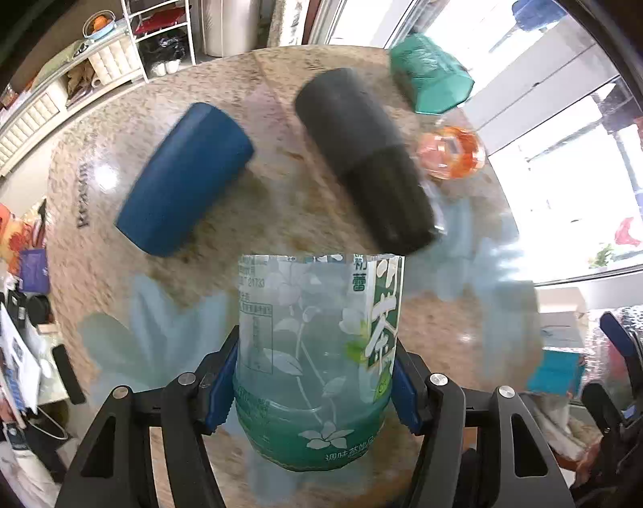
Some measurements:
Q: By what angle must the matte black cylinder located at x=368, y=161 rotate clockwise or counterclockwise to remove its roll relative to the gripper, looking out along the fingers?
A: Turn it CW by 29°.
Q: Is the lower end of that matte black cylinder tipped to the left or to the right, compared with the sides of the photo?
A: Right.
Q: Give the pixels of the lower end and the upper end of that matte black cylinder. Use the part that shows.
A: x=414, y=252 and x=313, y=76
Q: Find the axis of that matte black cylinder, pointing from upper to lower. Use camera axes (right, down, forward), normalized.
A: (0.47, 0.88, 0.09)
